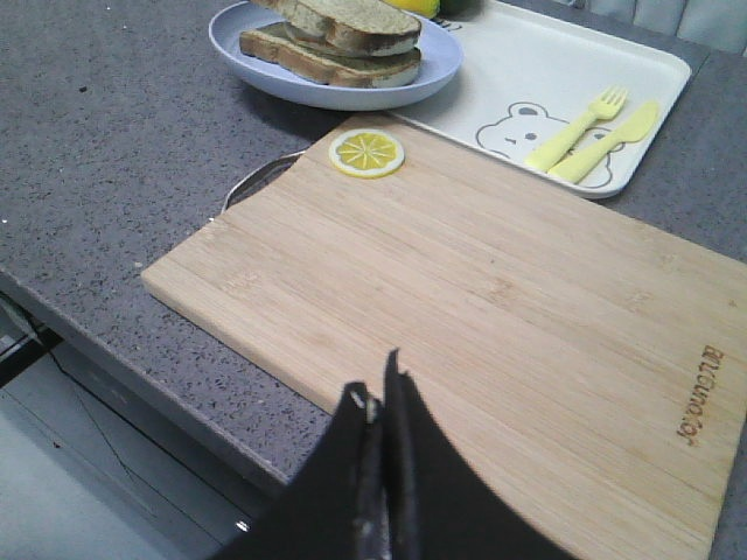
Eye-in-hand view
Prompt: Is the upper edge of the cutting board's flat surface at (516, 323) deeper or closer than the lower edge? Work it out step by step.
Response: Normal (right, down, forward): [0.05, -0.66, -0.75]
Result: Deeper

